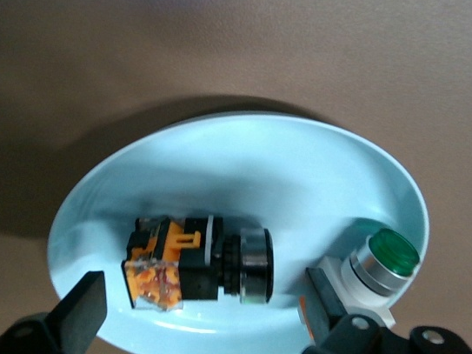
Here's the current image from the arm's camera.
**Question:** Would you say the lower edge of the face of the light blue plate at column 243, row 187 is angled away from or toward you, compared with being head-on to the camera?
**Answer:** away

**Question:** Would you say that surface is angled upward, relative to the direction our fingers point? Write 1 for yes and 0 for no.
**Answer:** 0

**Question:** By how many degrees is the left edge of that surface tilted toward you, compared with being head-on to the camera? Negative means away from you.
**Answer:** 8

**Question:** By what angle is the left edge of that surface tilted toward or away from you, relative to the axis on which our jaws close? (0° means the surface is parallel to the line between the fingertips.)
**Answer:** toward by 4°

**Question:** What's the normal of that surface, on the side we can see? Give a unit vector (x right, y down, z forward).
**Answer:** [0.09, 0.61, -0.78]

